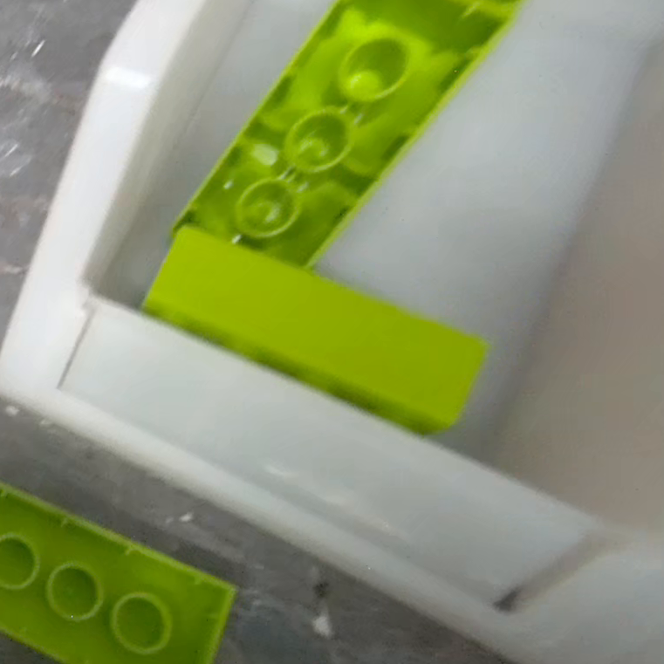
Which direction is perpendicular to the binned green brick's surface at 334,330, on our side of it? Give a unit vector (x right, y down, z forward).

(0.40, -0.33, -0.85)

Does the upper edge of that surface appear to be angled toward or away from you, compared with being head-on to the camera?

Away.

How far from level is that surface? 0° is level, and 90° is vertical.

5 degrees.

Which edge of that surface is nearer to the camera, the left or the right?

Left.

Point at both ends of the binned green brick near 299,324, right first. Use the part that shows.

477,393 and 158,269

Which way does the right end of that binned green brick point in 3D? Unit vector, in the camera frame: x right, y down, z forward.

(0.87, 0.43, 0.24)

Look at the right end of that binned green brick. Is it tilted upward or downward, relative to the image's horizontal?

Down.

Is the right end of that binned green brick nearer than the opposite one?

No.

